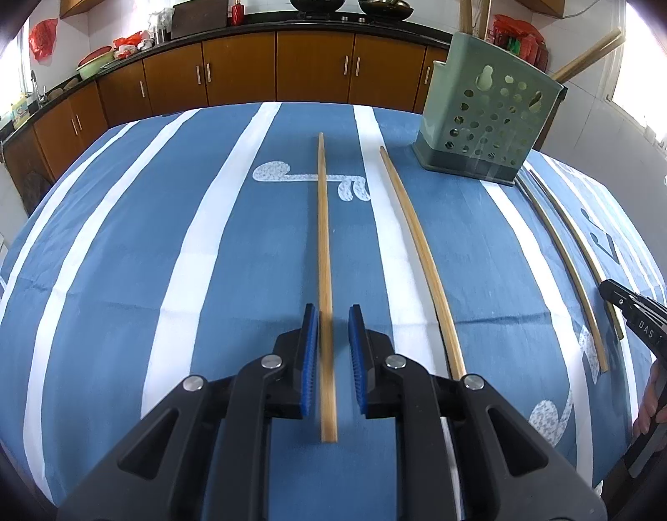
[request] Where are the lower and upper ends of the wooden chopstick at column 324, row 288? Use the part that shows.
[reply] column 330, row 442 and column 321, row 132
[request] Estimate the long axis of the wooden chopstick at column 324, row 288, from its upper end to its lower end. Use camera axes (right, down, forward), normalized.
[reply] (0.04, 0.80, -0.60)
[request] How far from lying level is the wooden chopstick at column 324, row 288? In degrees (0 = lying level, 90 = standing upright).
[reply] 0°
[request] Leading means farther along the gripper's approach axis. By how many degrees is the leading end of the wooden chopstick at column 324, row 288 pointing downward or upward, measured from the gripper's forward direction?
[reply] 36° upward
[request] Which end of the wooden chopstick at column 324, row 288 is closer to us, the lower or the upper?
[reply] the lower end
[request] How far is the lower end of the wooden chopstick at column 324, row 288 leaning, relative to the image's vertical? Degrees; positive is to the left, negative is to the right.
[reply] -2
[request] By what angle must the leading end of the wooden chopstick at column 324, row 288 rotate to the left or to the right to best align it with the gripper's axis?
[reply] turn it 3° to the right
